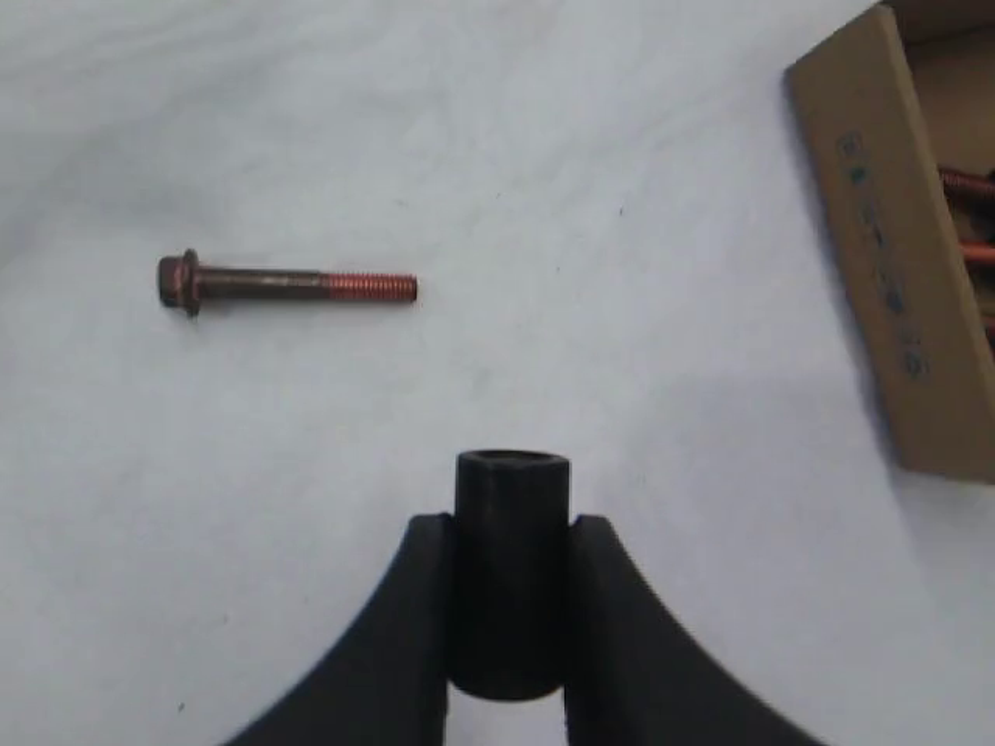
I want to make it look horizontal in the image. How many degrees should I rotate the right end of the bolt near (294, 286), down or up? Turn it up by 1°
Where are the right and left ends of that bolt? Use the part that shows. (417, 289) and (159, 283)
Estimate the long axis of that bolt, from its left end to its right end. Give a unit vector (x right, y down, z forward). (0.96, -0.01, 0.29)
